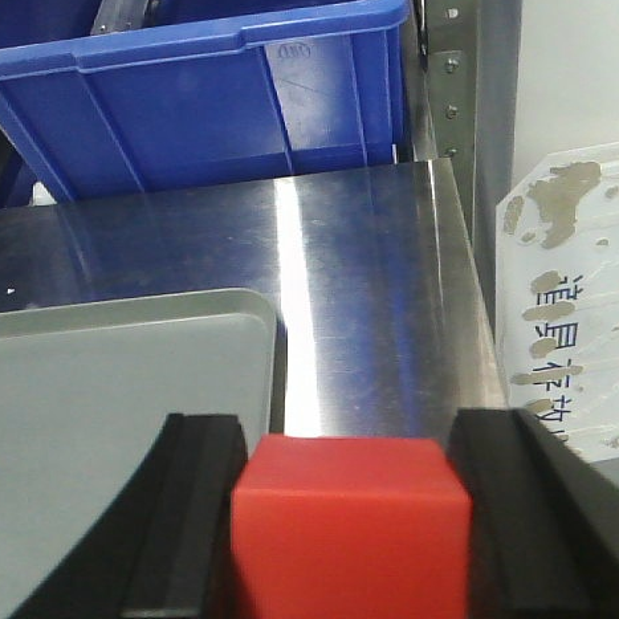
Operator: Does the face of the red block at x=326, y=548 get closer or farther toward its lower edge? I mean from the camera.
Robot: farther
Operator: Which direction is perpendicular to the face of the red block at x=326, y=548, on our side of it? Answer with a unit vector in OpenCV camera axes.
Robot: (-0.03, 0.20, -0.98)
